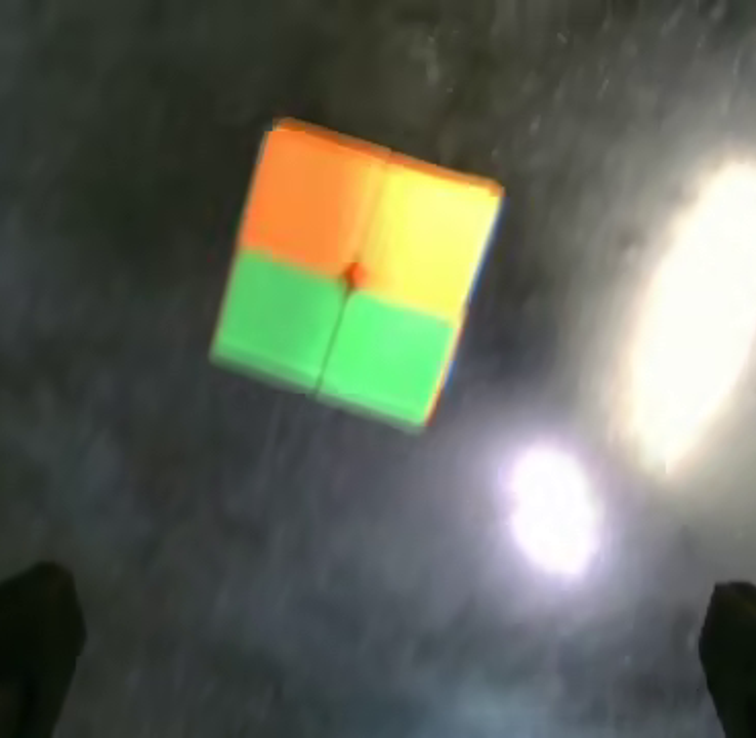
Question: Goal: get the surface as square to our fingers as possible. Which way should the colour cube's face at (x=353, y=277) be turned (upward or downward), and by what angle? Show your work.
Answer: Normal (right, down, forward): [-0.14, 0.18, -0.97]
Fingers: [0.05, -0.47, 0.88]
Result: Turn it downward by 17°.

